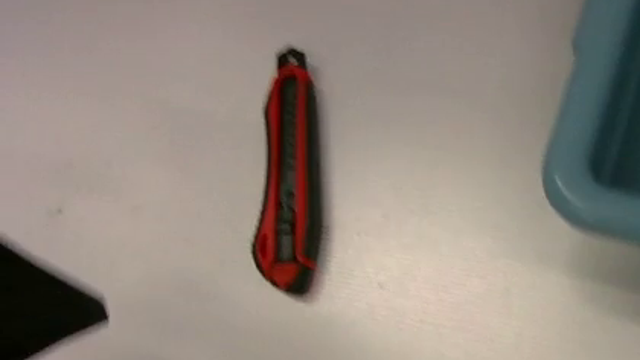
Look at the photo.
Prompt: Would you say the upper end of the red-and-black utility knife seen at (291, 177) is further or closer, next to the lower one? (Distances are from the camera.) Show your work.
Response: Ends: upper (295, 49); lower (288, 293)
Axis, lower to upper (right, down, forward): [0.05, -0.91, 0.41]
Result: further

